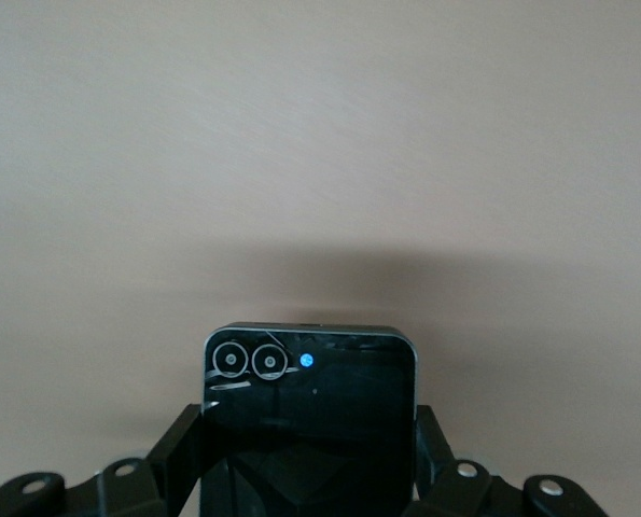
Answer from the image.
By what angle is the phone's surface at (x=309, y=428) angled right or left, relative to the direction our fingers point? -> 3° left.
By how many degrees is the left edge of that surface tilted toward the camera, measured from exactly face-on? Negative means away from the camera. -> -7
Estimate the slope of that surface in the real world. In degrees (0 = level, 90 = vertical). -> 10°.
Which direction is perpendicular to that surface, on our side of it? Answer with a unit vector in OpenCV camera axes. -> x=-0.09, y=-0.02, z=-1.00
